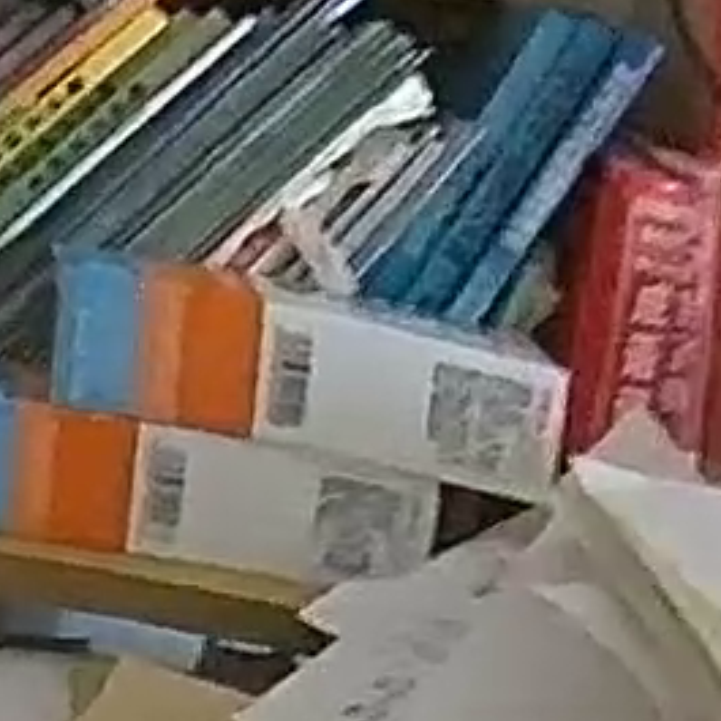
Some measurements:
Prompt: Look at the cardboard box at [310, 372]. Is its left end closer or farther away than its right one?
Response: closer

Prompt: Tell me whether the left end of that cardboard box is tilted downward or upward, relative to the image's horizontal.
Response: up

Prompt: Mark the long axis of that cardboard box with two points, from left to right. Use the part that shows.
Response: [55, 320] and [561, 438]

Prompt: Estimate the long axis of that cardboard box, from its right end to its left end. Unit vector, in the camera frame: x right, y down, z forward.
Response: (-0.97, -0.17, -0.18)

